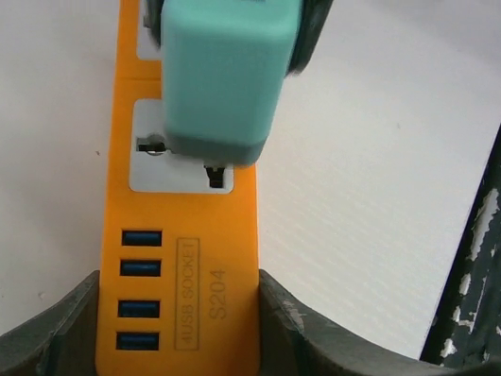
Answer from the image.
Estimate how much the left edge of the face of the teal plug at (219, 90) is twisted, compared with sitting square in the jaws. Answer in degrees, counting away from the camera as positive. 9
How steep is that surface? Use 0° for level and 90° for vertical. 82 degrees
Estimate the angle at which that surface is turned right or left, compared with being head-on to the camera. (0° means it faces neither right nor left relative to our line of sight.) 8 degrees left
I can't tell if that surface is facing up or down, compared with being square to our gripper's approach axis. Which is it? down
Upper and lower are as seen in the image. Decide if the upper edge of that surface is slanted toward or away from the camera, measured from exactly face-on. toward
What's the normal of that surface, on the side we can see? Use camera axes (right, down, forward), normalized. x=-0.07, y=0.80, z=-0.60
